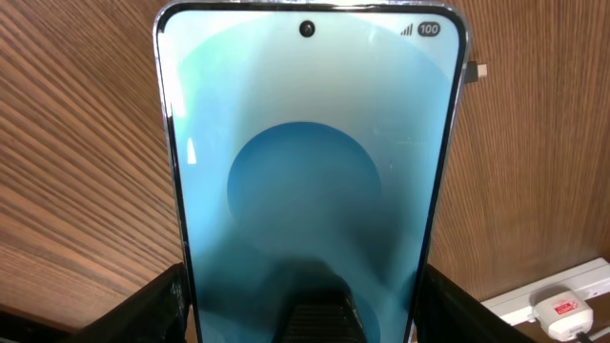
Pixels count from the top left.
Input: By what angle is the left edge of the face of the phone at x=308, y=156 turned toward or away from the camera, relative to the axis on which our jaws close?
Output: 0 degrees
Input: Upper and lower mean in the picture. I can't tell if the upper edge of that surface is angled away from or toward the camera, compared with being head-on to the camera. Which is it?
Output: toward
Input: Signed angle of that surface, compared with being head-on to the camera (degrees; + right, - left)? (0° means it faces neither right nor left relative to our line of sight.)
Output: 1
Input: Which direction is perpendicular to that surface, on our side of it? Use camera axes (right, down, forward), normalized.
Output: x=0.00, y=0.36, z=-0.93
